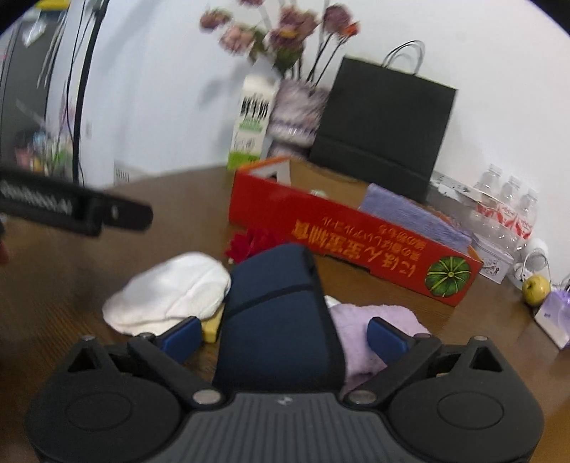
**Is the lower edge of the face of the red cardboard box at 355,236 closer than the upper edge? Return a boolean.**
False

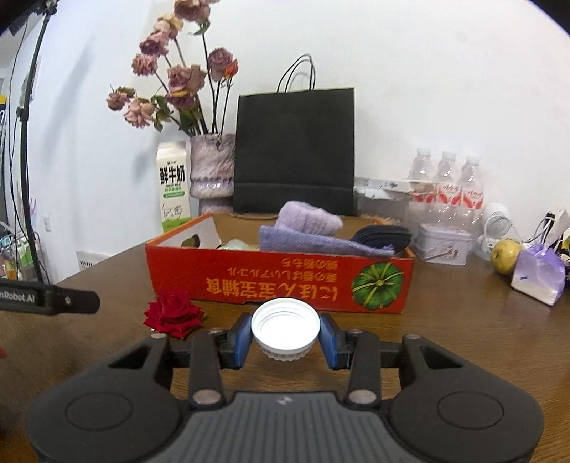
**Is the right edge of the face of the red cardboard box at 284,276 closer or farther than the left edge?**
Closer

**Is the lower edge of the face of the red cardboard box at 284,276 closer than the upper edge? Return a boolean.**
False

